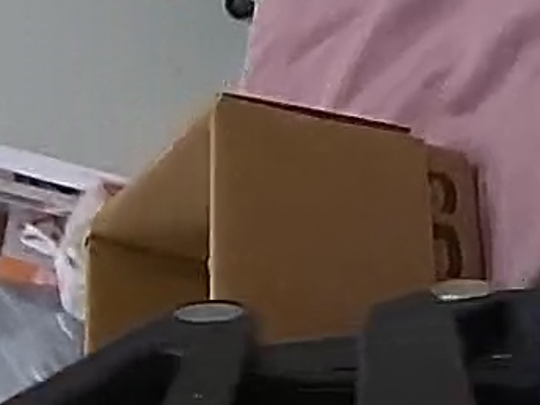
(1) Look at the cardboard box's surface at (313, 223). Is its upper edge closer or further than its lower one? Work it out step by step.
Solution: Normal (right, down, forward): x=0.32, y=-0.35, z=-0.88
Result: further
